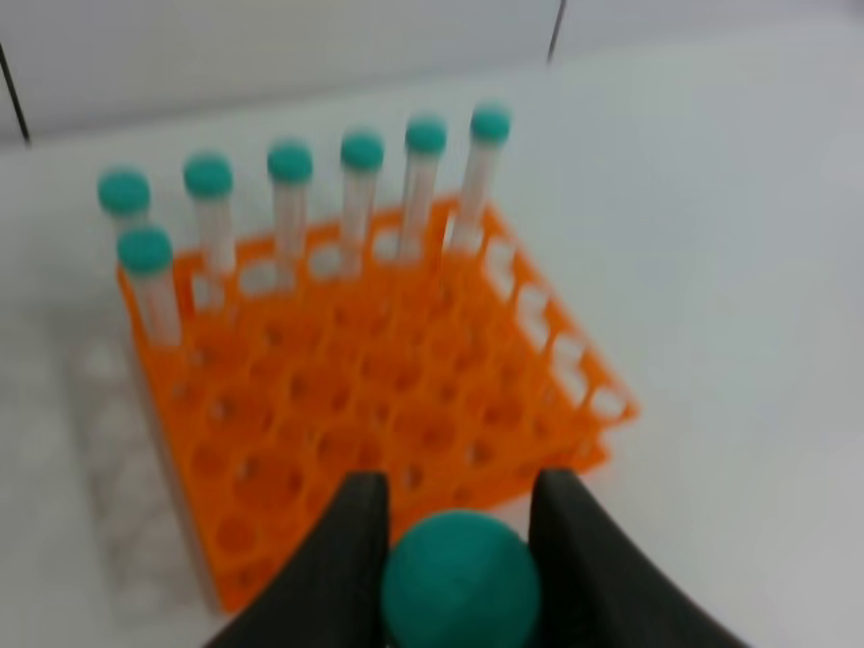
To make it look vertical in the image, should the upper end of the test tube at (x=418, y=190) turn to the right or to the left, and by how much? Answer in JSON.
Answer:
{"turn": "left", "degrees": 9}
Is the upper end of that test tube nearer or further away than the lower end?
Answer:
nearer
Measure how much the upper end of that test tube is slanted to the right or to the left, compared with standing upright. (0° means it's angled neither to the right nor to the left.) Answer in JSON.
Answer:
{"direction": "left", "degrees": 1}
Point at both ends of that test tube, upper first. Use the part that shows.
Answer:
(x=429, y=117) and (x=407, y=261)
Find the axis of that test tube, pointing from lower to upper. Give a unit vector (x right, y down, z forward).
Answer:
x=0.13, y=-0.62, z=-0.77
